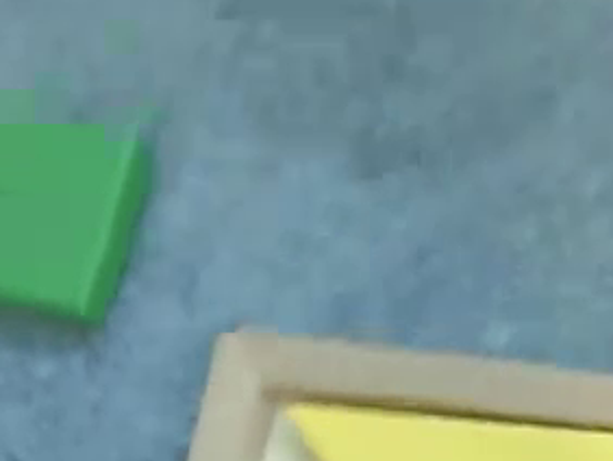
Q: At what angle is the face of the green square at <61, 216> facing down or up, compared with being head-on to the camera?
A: 26 deg up
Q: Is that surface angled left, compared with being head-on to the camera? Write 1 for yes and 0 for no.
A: 1
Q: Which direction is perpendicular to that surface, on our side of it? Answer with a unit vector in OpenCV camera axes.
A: (-0.32, -0.40, -0.86)
